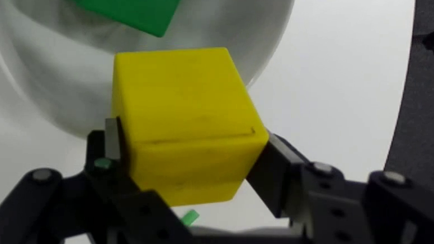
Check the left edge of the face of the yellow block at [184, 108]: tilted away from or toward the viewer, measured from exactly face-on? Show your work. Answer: Normal (right, down, forward): (0.23, -0.63, -0.74)
Result: Toward
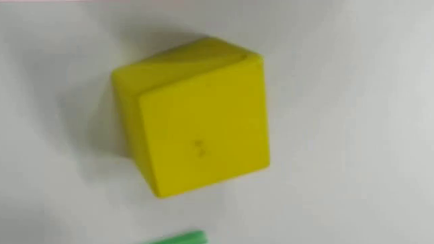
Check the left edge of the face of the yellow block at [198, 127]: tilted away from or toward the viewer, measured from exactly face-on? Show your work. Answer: Normal (right, down, forward): (0.36, 0.25, -0.90)
Result: Toward
